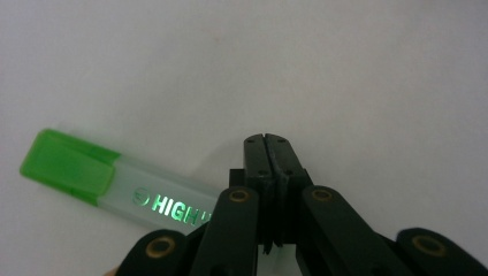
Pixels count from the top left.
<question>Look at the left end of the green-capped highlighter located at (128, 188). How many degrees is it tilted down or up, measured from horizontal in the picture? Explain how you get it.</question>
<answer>Ends: left (28, 149); right (209, 219)
Result: 21° up.</answer>
